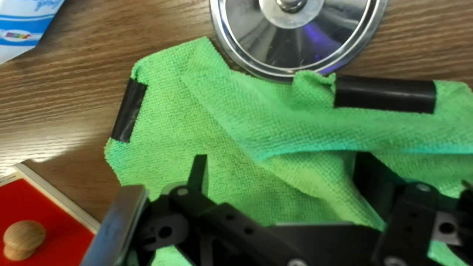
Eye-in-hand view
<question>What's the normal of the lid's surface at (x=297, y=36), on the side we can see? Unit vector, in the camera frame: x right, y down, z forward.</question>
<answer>(-0.23, 0.25, -0.94)</answer>
